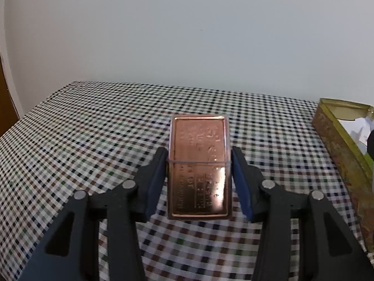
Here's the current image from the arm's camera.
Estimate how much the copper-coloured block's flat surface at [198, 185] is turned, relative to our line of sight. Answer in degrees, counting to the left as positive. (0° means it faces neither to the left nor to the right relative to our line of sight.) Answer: 3
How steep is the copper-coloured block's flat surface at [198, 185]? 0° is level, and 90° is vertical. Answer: 35 degrees
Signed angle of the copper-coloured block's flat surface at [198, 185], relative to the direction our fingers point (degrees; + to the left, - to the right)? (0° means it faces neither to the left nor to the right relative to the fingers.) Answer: 4
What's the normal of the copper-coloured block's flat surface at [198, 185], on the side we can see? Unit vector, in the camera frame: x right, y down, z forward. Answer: [-0.11, -0.25, -0.96]
